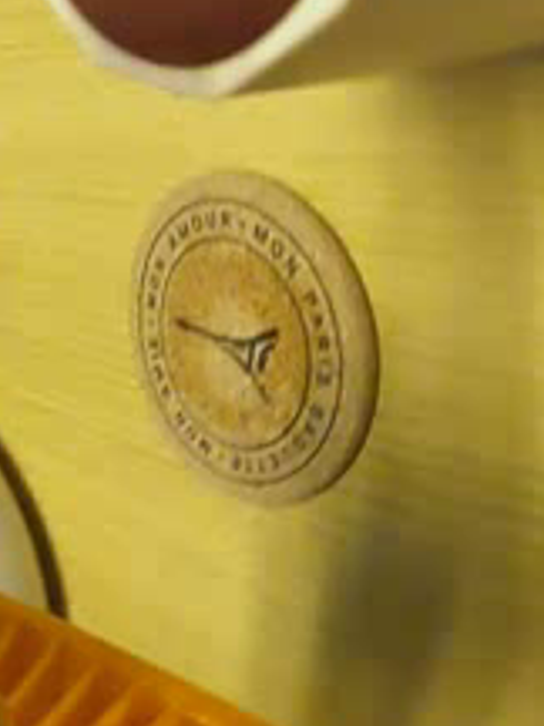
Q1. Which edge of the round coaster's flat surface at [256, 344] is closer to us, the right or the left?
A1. The right edge.

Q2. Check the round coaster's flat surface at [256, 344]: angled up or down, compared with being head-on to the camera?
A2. Down.

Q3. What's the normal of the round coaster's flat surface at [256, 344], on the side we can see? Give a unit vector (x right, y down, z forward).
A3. x=-0.71, y=0.23, z=-0.67

